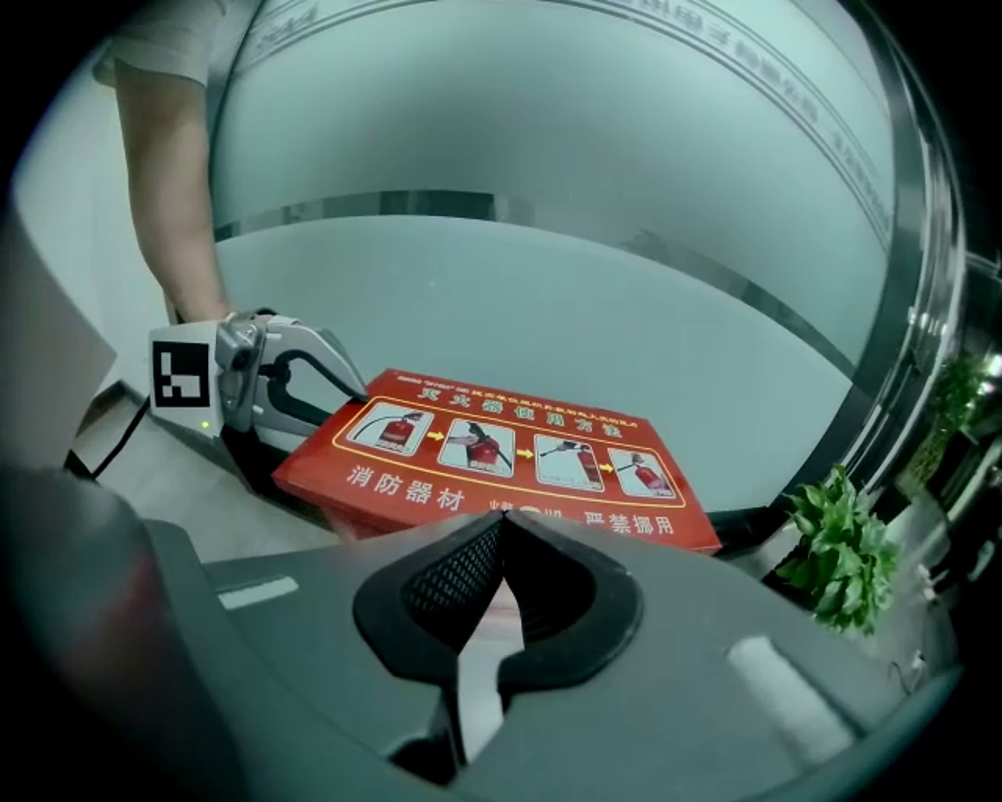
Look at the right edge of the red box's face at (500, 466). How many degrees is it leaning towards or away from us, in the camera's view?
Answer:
Away by 15 degrees
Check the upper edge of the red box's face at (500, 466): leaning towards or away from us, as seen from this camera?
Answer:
Away
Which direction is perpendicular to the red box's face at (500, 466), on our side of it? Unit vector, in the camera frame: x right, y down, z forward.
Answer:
[0.20, -0.82, -0.53]
